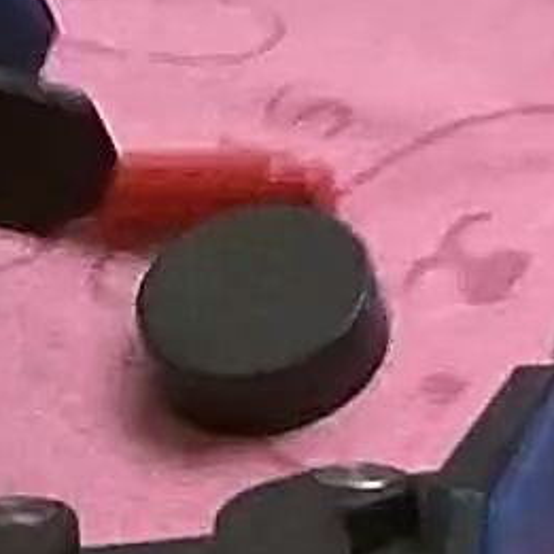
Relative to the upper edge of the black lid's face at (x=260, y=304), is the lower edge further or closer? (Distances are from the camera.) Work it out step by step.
Normal (right, down, forward): (-0.24, -0.72, -0.65)
Result: closer
